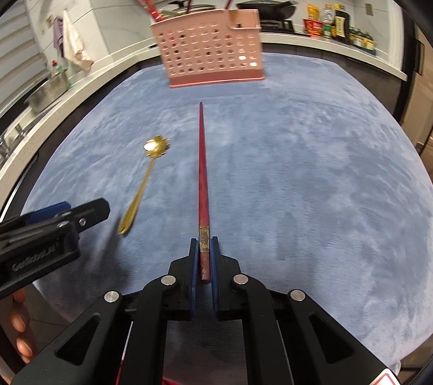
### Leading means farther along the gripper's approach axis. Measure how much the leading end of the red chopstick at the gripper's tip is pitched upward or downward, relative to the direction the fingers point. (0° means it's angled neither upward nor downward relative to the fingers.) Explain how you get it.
Ends: upper (201, 102); lower (205, 283)
Axis, lower to upper (right, down, forward): (-0.06, -0.79, 0.62)
Fingers: (-0.06, -0.22, 0.97)
Result: upward by 39°

